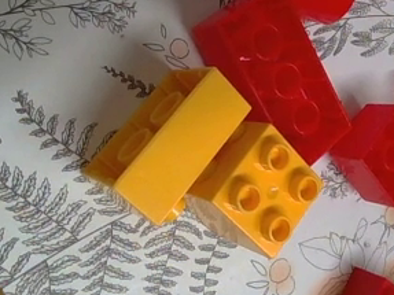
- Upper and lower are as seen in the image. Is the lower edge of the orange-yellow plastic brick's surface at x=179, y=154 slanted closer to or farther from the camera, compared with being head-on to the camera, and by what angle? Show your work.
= Normal (right, down, forward): x=0.42, y=0.06, z=-0.90
Result: Farther by 5 degrees.
